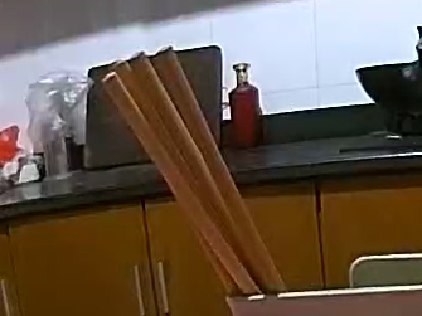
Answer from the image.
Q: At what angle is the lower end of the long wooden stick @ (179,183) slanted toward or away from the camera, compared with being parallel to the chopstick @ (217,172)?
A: Away from the camera by 1 degree.
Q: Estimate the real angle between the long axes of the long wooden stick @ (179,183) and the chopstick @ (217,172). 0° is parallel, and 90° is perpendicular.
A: 6 degrees.
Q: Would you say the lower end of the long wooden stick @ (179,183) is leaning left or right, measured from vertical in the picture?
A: Right.
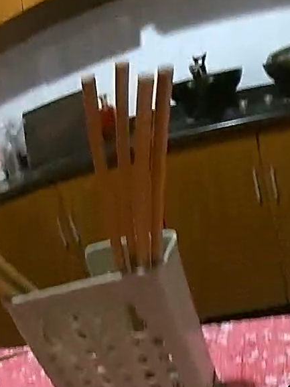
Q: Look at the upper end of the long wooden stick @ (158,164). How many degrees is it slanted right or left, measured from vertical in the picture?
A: Right by 3 degrees.
